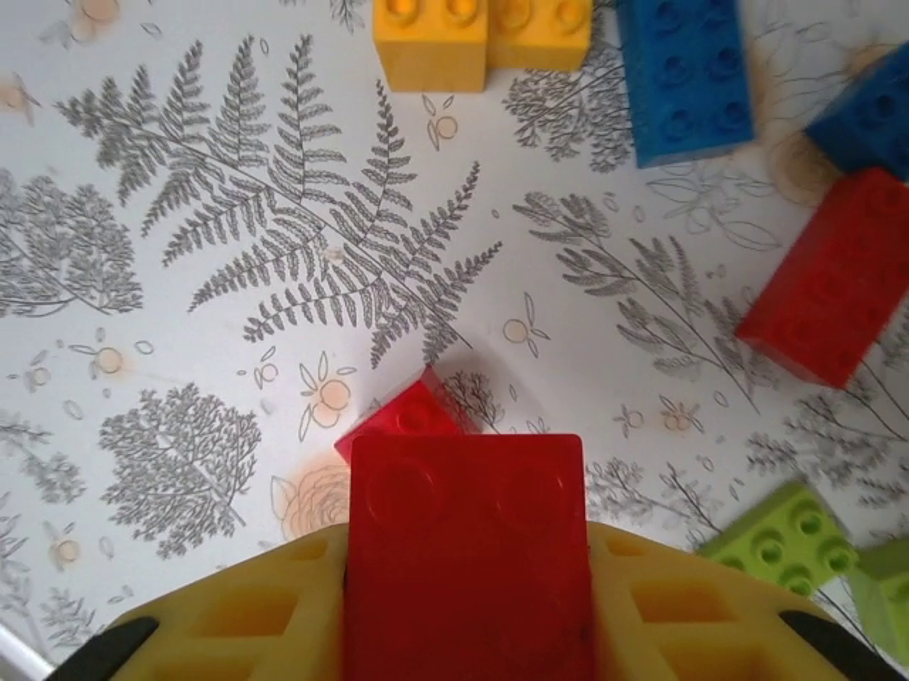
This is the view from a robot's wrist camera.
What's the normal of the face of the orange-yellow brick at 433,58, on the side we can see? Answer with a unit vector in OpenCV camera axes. (-0.01, 1.00, 0.06)
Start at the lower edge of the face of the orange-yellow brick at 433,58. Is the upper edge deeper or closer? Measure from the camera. Closer.
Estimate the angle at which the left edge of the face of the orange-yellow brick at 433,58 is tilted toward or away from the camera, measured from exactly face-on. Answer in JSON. {"direction": "away", "degrees": 3}
